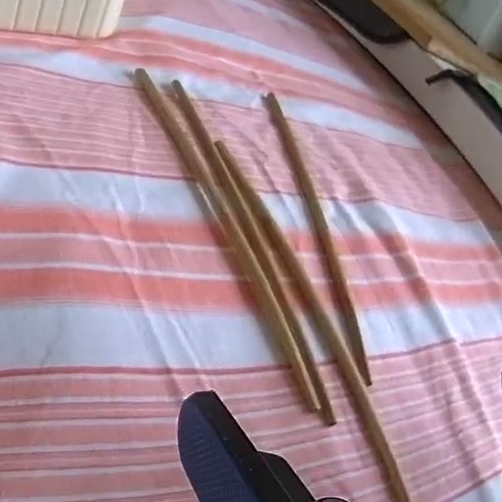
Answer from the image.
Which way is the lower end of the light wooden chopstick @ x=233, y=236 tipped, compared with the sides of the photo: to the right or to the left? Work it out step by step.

Ends: lower x=314, y=410; upper x=136, y=70
Result: Right

